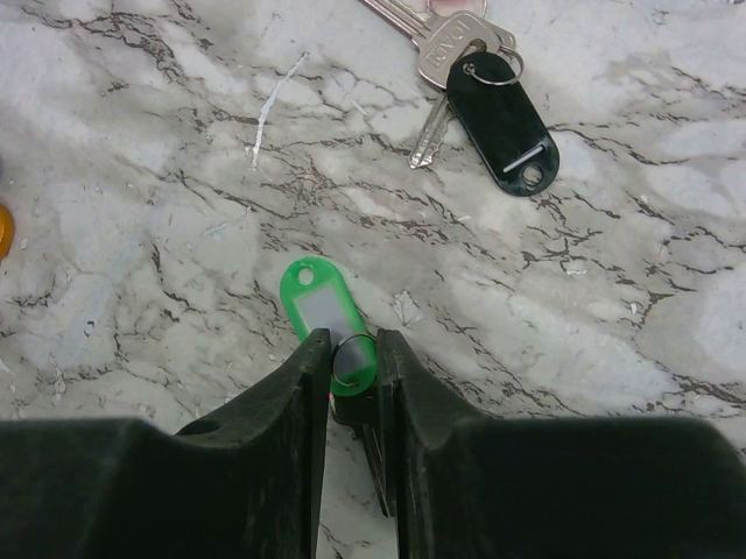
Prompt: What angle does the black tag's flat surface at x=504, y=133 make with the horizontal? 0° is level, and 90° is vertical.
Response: 8°

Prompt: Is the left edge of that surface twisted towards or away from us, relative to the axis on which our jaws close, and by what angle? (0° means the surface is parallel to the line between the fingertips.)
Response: away from us by 7°

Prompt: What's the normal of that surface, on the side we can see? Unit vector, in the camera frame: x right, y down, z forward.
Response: x=-0.12, y=0.13, z=-0.98

